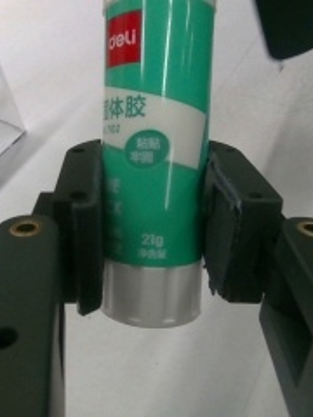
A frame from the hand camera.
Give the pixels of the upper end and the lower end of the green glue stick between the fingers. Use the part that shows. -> (159, 0) and (150, 327)
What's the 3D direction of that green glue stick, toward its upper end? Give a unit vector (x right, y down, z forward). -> (0.03, -0.99, -0.10)
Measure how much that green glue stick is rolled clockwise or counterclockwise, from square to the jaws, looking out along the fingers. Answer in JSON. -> {"direction": "CW", "degrees": 1}
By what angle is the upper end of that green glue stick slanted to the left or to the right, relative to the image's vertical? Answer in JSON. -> {"direction": "right", "degrees": 2}
